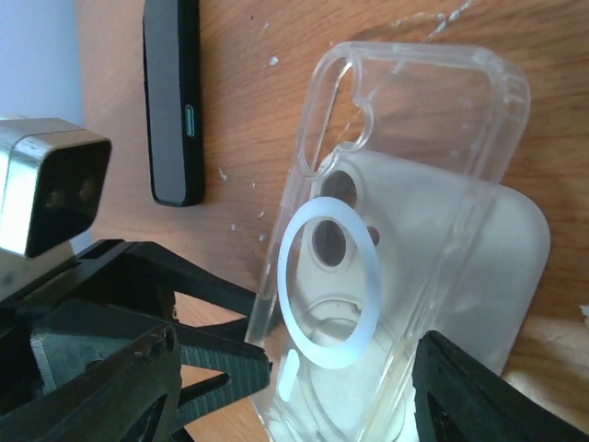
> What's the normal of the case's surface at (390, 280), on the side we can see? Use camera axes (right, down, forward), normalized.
x=-0.75, y=0.07, z=-0.66
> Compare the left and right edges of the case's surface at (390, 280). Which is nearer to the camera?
Right
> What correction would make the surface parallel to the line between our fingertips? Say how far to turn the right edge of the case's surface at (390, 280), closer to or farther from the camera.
Turn it farther from the camera by 48 deg
